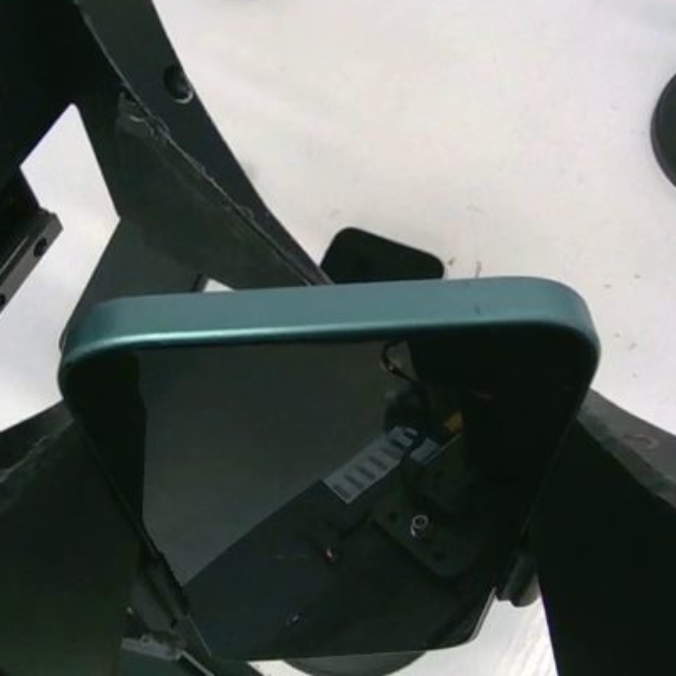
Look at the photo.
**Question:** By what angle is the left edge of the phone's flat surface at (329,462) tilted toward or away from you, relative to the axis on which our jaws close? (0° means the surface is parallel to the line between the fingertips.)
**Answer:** Toward by 3 degrees

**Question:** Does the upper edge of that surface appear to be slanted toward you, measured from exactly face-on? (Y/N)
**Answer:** Y

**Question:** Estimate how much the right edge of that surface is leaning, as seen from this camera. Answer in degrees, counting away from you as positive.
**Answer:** 3

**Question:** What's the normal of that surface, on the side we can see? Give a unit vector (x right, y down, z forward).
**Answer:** [0.04, 0.72, -0.70]

